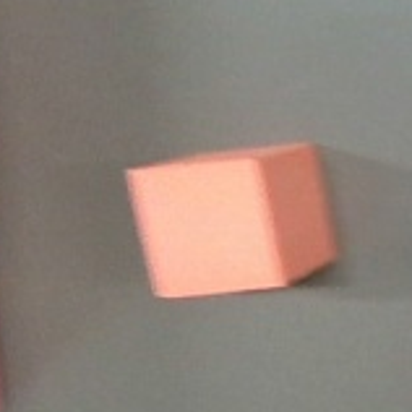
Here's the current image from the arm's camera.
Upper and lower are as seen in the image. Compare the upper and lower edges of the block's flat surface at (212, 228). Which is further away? lower
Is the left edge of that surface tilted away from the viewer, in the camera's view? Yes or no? yes
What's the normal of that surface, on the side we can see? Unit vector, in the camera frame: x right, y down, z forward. (-0.46, 0.13, -0.88)
